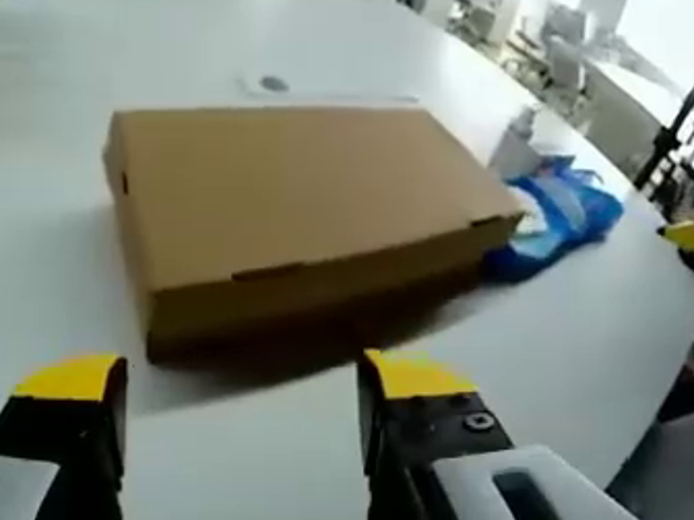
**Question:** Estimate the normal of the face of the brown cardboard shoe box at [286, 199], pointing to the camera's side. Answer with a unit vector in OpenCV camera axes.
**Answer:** [0.33, -0.62, -0.71]

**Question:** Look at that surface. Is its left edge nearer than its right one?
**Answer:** yes

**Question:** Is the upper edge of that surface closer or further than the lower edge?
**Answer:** further

